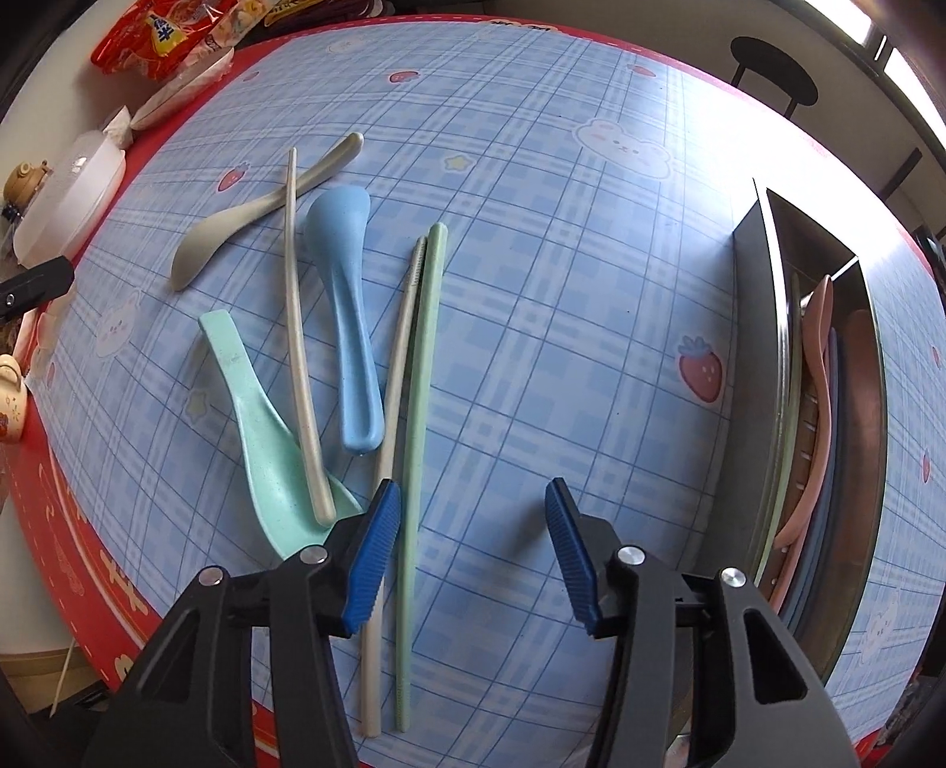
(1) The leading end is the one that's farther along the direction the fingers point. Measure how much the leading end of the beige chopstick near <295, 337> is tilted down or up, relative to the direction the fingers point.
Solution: Up by 59 degrees.
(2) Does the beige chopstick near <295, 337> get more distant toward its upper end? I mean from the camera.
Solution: Yep.
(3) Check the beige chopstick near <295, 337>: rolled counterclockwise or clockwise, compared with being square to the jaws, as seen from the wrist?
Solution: Counterclockwise.
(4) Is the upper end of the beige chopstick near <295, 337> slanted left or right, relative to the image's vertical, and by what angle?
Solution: Left by 5 degrees.
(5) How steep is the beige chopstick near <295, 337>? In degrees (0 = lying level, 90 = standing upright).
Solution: 1 degree.
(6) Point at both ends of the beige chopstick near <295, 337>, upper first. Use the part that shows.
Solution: <293, 147> and <328, 526>
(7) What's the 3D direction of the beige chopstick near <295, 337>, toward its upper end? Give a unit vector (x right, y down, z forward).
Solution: [-0.29, -0.91, 0.29]
